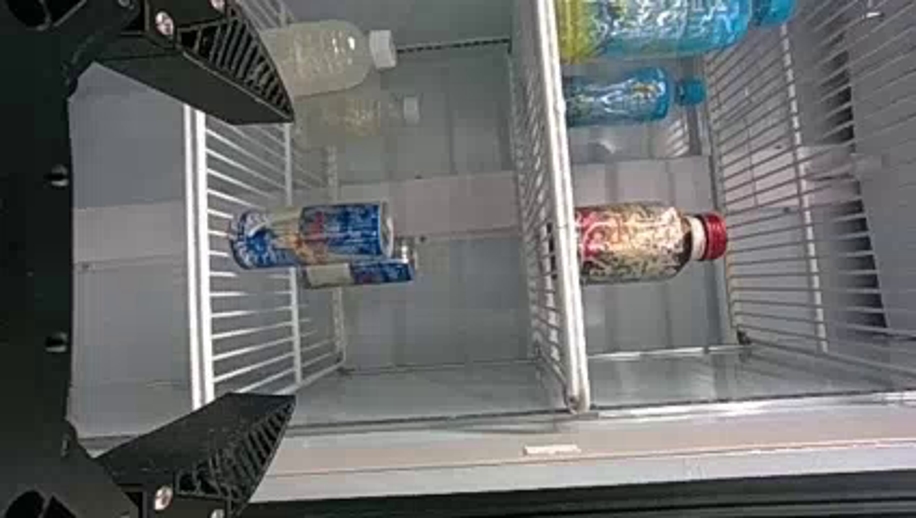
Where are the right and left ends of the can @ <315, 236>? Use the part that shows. <392, 233> and <229, 241>
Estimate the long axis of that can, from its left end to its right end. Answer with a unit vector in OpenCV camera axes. (1.00, -0.05, 0.02)
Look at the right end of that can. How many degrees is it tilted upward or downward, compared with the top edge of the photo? Up by 3 degrees
